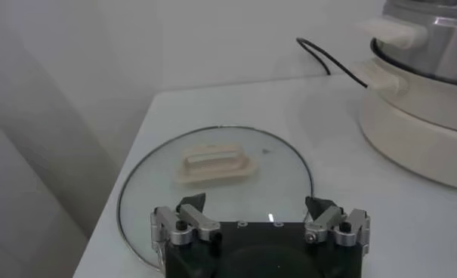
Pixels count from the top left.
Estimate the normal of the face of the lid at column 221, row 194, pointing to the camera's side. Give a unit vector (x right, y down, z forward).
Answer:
(-0.09, -0.79, -0.61)
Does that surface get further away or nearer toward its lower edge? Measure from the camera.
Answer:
Nearer.
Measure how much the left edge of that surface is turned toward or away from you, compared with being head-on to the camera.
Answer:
Away by 8°.
